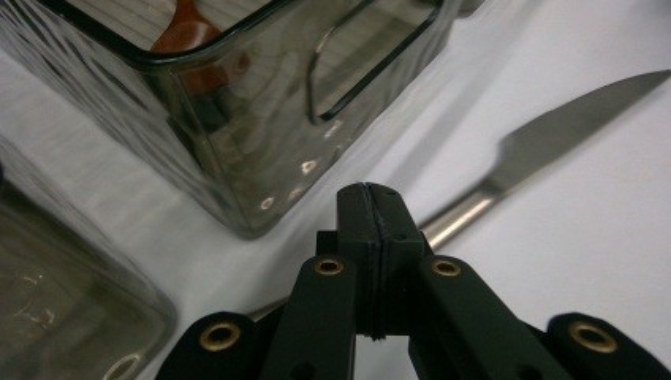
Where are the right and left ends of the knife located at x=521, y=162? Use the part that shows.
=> x=655, y=59 and x=424, y=238
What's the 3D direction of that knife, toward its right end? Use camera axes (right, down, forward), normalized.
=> [0.80, -0.52, 0.29]
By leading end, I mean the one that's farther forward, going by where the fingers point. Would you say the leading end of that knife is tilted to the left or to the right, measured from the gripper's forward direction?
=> Right
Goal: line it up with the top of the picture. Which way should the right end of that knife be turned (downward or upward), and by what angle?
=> Turn it 38° down
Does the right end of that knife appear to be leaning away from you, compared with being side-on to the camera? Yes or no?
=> Yes
